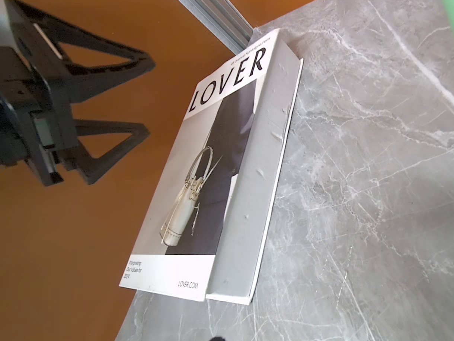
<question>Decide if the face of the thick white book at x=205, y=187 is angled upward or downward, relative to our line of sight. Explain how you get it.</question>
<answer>Normal (right, down, forward): [-0.80, -0.43, -0.43]
Result: Up</answer>
